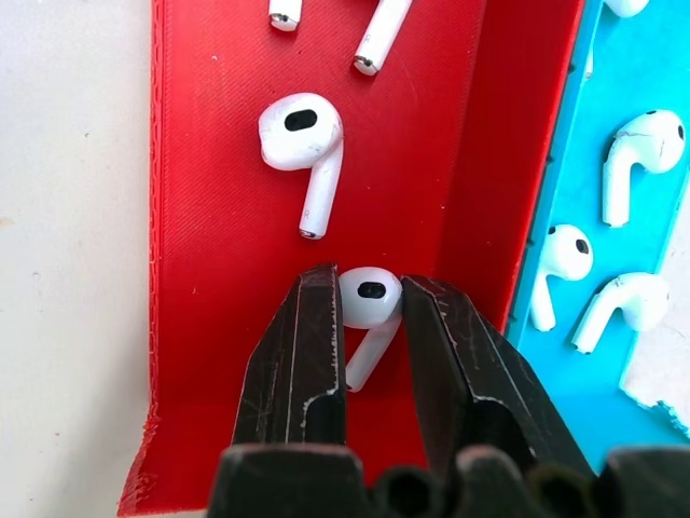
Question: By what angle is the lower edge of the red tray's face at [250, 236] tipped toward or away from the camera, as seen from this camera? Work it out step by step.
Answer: Normal (right, down, forward): (0.23, 0.28, -0.93)
Result: 13 deg away from the camera.

